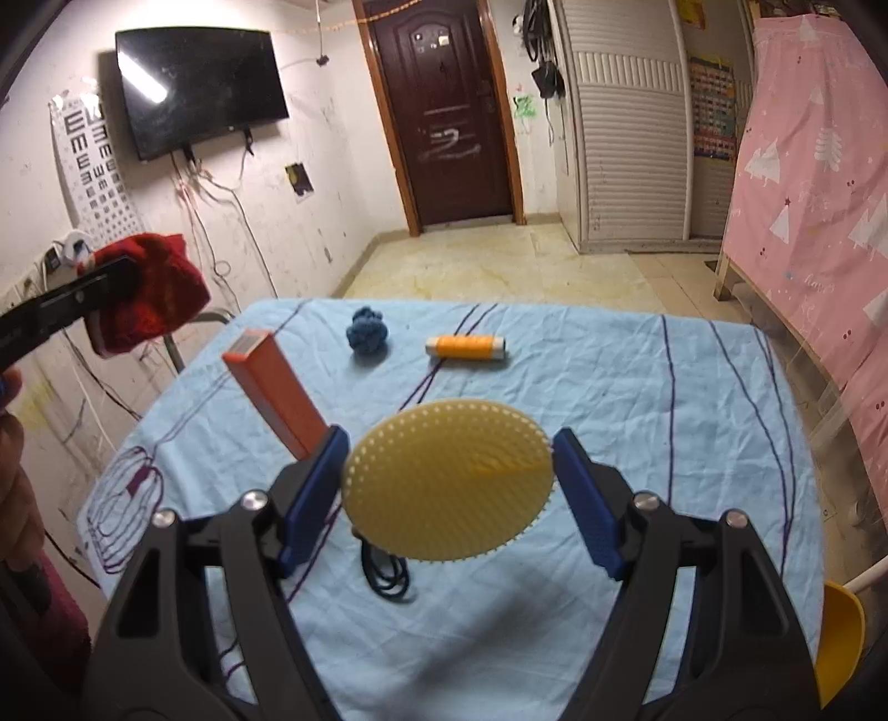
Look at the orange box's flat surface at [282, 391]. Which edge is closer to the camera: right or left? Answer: The left edge.
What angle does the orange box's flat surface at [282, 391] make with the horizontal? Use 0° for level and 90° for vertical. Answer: 87 degrees.
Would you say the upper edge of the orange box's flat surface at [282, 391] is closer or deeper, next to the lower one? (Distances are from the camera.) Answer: Closer.
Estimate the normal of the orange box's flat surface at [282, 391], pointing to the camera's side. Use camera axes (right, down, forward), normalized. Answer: (0.86, 0.14, -0.48)
